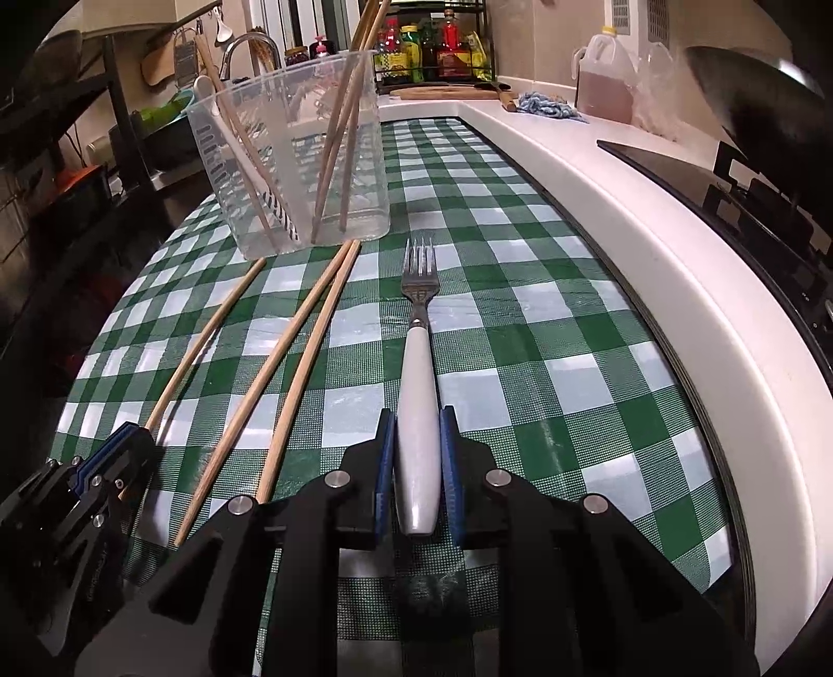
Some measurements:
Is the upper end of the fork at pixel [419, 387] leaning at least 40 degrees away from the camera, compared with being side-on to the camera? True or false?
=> true
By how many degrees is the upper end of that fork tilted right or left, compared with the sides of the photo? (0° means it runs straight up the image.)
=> 0 degrees
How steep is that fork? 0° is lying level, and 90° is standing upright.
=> 9 degrees
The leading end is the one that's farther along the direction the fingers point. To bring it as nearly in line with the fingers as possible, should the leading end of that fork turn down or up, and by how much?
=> turn it 25 degrees down
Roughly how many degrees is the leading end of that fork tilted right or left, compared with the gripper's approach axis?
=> 1 degree right
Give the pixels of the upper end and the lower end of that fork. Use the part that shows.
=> [419, 238] and [418, 534]
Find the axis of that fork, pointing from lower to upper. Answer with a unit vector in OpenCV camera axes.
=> x=0.01, y=-0.64, z=0.77
